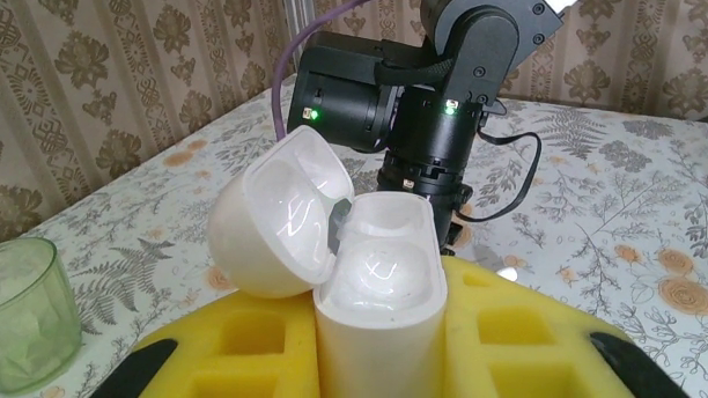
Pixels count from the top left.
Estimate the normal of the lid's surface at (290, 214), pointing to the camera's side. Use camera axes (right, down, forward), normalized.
[0.78, -0.54, -0.32]
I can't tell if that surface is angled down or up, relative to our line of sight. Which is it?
Up
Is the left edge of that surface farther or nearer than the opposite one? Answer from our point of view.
Nearer
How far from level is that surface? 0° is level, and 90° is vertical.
57°
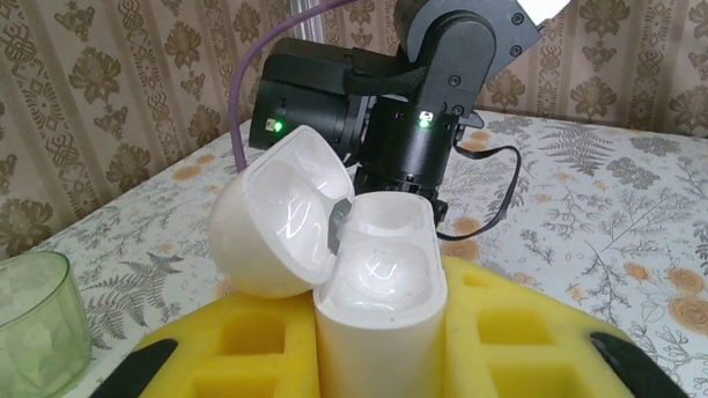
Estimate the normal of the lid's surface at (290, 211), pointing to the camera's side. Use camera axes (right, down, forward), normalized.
[0.70, -0.52, -0.50]
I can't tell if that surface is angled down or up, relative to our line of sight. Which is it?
Up
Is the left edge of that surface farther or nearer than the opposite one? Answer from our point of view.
Nearer
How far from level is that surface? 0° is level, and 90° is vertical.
50°
